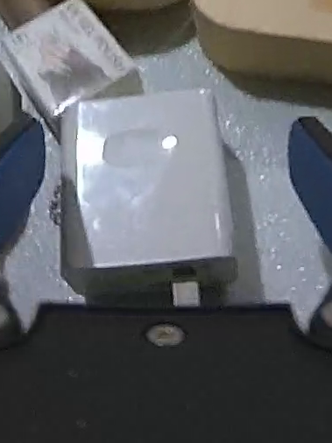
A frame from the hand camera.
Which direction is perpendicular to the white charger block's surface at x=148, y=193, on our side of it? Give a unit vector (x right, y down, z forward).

x=-0.11, y=-0.36, z=-0.92

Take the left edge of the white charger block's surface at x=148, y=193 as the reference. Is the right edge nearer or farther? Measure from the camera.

Nearer.

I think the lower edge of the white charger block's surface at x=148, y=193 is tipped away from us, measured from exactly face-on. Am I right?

No.

